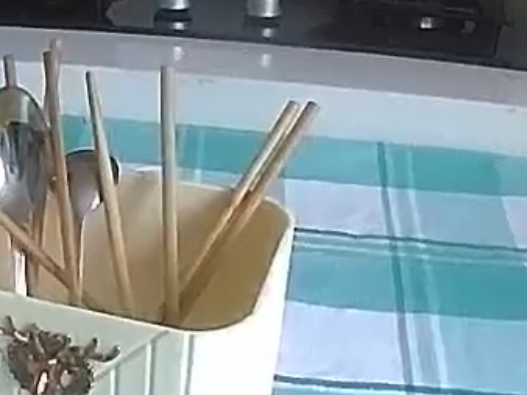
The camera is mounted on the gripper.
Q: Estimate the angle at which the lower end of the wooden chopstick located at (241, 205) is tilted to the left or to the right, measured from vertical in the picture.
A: Left by 32 degrees.
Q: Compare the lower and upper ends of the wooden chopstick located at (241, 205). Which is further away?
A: Upper.
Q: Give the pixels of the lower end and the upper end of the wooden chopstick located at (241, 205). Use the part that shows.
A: (173, 311) and (308, 98)
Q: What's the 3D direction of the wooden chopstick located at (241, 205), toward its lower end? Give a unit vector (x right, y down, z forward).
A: x=-0.52, y=0.83, z=-0.22
